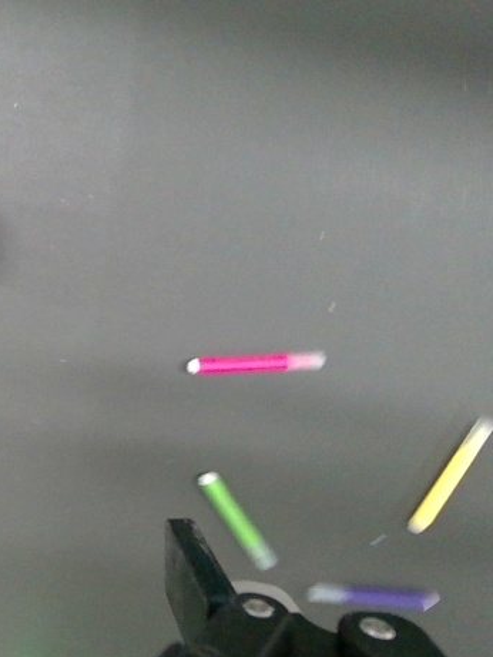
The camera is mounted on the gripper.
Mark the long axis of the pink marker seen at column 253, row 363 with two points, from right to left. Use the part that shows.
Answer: column 325, row 360 and column 185, row 367
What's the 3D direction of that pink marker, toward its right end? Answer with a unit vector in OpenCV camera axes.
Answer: (0.94, -0.04, 0.33)
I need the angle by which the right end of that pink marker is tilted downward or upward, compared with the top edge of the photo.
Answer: upward by 3 degrees
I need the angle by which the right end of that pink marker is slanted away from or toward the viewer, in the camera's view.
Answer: away from the viewer by 20 degrees
